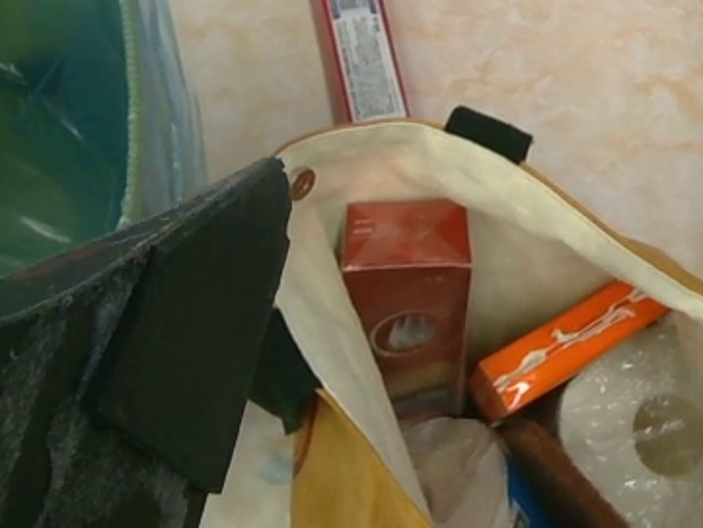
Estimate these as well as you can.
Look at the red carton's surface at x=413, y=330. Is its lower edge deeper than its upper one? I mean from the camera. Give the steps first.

Normal (right, down, forward): x=0.02, y=0.78, z=-0.63
Result: Yes

